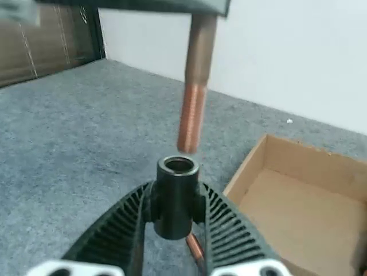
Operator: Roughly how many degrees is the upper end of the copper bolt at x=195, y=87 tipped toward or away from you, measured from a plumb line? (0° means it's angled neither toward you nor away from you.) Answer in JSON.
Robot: {"direction": "away", "degrees": 17}
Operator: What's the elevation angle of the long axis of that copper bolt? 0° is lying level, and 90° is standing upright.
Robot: 71°
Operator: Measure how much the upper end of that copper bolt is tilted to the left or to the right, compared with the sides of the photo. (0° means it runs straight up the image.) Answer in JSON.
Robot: {"direction": "right", "degrees": 8}
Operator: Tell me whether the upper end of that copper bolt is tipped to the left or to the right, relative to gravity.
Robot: right
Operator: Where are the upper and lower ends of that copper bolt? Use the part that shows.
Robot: x=206, y=14 and x=186, y=153
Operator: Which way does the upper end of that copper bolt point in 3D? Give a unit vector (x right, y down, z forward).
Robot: (0.13, -0.95, -0.28)
